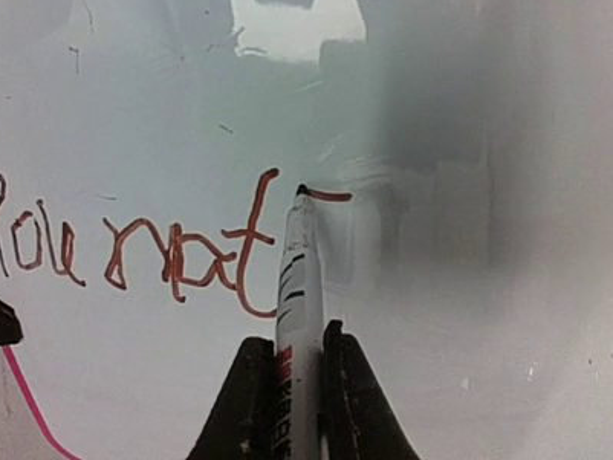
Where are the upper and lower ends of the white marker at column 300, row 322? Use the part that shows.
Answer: column 303, row 185 and column 296, row 459
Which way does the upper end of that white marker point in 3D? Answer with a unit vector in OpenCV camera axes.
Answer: x=0.00, y=-0.42, z=0.91
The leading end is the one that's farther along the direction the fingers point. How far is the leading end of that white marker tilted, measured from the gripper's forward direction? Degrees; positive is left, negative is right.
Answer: -1
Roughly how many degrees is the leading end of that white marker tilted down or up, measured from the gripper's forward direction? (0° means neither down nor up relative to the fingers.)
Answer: 16 degrees down
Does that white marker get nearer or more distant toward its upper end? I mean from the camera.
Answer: more distant
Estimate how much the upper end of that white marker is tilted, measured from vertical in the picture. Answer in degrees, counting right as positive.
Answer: 2
